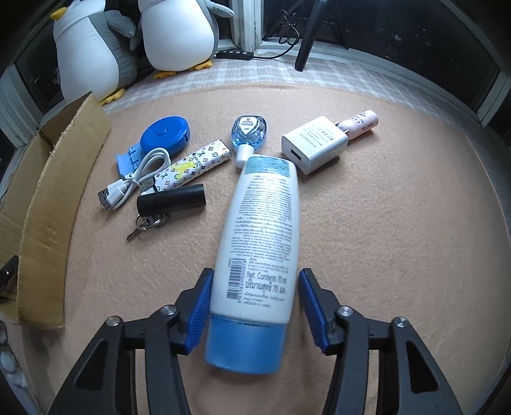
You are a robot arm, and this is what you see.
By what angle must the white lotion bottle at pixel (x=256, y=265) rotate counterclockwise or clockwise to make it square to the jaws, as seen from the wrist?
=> turn it CCW by 9°
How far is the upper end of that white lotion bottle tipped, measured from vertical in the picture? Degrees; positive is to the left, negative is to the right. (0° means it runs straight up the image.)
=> -7
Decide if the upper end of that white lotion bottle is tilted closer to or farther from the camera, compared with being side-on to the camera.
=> farther
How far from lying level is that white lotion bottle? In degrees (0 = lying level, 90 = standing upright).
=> 1°
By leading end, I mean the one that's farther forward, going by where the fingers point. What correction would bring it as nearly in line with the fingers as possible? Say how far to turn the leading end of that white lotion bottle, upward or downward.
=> turn it down by 52°
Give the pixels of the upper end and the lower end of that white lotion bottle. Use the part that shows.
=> (x=269, y=156) and (x=242, y=372)
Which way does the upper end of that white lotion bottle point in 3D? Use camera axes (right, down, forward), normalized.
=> (0.13, -0.88, 0.46)
